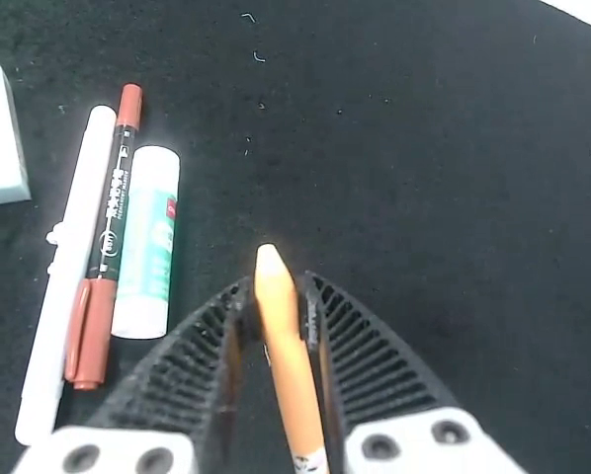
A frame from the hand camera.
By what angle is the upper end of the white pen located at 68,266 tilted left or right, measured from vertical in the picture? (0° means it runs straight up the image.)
12° right
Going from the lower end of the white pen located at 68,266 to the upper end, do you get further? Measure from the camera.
yes
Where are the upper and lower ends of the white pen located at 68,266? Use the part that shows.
104,105 and 29,444
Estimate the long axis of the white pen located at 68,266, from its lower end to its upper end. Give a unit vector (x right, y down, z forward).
(0.00, -0.91, 0.41)
